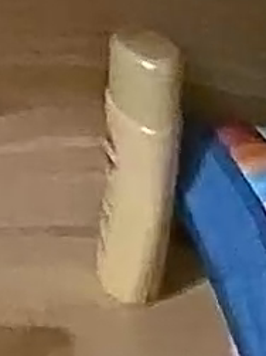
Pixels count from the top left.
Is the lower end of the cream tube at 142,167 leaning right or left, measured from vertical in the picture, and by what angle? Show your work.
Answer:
Ends: lower 127,305; upper 147,29
Result: Left by 4°
